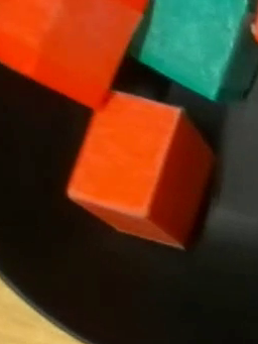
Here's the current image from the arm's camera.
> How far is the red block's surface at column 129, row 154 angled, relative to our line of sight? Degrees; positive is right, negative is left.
-21
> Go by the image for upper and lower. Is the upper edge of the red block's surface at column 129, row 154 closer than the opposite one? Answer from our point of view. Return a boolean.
False
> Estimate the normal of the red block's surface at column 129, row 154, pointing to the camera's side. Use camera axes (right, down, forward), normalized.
[-0.33, -0.38, -0.87]
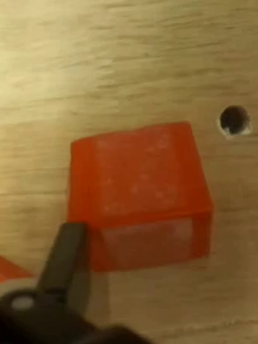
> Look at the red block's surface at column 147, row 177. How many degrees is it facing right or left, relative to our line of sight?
5 deg left.
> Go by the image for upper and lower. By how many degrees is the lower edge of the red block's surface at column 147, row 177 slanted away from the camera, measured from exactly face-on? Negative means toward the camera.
-39
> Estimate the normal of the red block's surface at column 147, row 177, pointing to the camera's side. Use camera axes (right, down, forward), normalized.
[-0.10, -0.63, -0.77]
